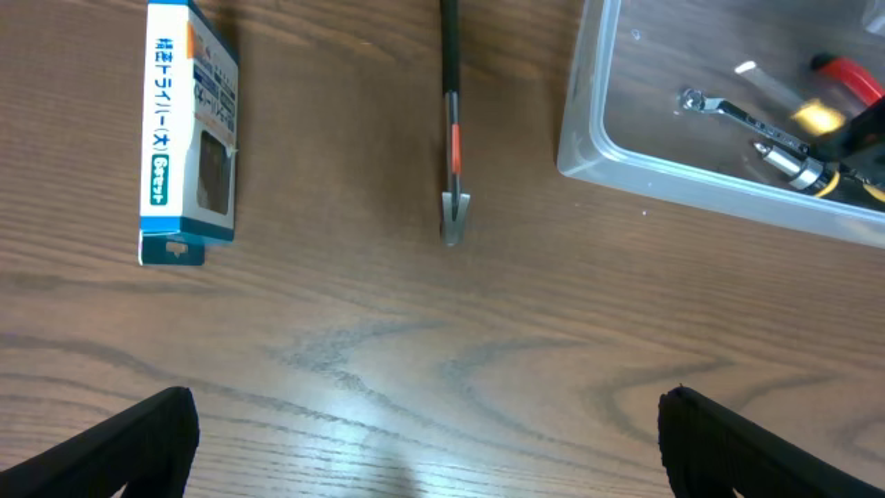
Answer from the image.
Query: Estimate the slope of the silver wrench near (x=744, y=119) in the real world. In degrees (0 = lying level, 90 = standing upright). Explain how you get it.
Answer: Ends: right (x=811, y=150); left (x=683, y=91)
Axis, left to right (right, down, forward): [0.91, 0.41, 0.00]
Up: [0.08, -0.06, -1.00]
Result: 3°
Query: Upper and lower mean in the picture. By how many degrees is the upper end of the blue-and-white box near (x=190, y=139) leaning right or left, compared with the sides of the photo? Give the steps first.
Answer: Ends: upper (x=196, y=1); lower (x=185, y=265)
Result: right by 2°
